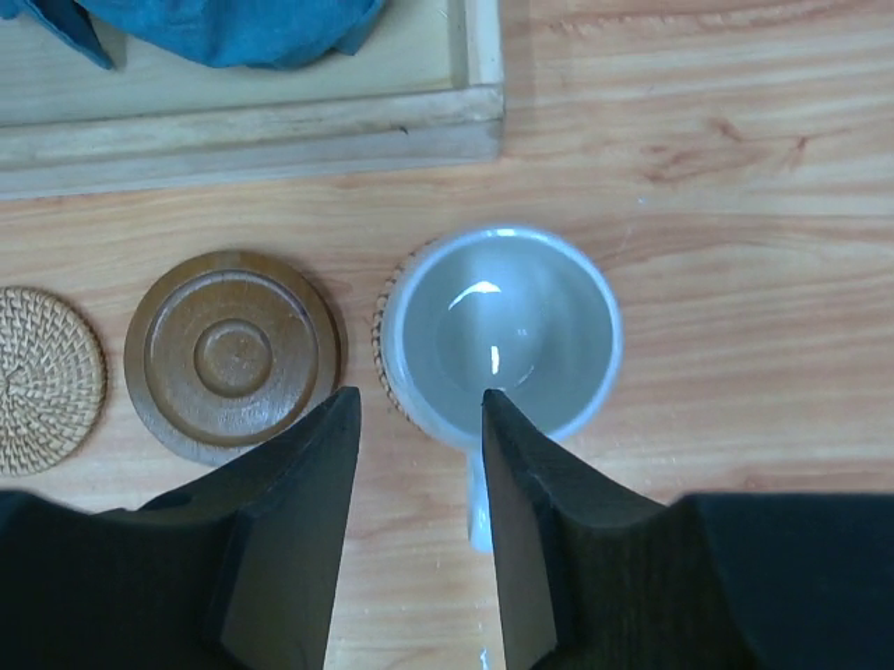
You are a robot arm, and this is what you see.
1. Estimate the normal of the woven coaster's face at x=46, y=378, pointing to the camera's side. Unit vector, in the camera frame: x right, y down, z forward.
x=-0.04, y=-0.03, z=-1.00
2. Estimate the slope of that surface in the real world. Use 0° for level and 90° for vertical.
2°.
